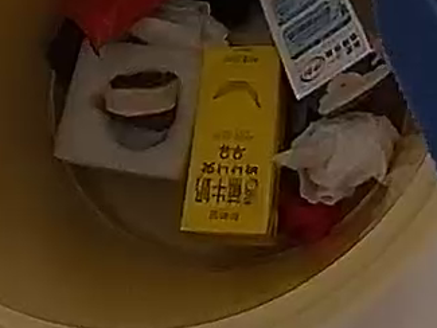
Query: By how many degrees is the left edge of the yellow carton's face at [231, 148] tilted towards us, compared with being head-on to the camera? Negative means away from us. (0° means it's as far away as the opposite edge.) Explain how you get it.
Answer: Normal (right, down, forward): [-0.15, -0.27, -0.95]
Result: -8
